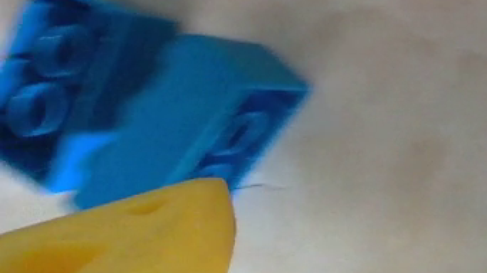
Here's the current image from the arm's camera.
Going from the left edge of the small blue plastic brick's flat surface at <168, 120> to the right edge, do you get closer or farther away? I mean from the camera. closer
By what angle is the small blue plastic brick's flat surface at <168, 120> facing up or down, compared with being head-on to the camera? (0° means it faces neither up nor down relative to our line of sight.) down by 2 degrees
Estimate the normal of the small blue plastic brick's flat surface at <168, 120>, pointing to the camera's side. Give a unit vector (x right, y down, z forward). x=-0.54, y=0.06, z=-0.84
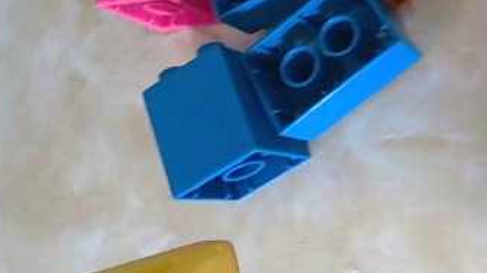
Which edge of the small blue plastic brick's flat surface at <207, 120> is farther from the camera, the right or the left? the left edge
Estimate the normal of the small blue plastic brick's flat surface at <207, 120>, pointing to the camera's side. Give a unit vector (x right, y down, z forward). x=-0.60, y=-0.12, z=-0.79
